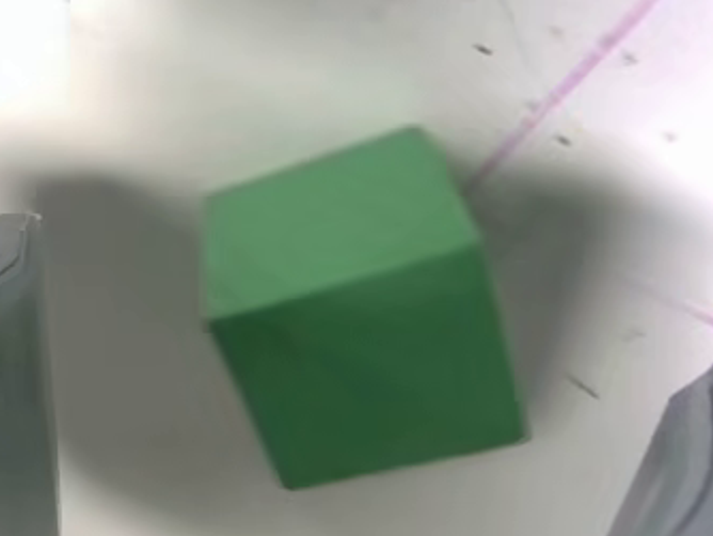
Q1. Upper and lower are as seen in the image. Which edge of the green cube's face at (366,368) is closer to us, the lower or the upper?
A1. the upper edge

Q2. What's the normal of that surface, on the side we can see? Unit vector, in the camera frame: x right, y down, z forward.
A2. [0.18, 0.49, -0.85]

